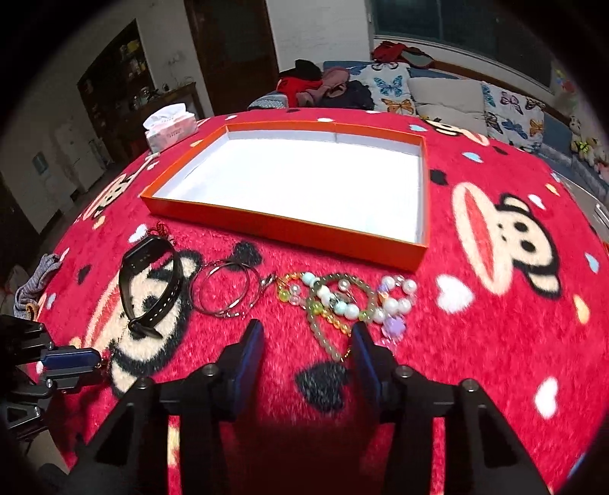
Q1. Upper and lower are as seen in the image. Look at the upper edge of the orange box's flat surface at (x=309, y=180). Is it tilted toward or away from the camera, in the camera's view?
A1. Away

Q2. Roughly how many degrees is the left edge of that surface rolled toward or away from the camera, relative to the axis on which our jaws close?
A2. 7 degrees away

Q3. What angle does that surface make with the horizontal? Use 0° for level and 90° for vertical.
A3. 2 degrees

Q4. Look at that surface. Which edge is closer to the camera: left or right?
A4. Right

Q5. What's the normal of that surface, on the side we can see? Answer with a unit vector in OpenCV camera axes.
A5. (-0.12, -0.63, -0.76)

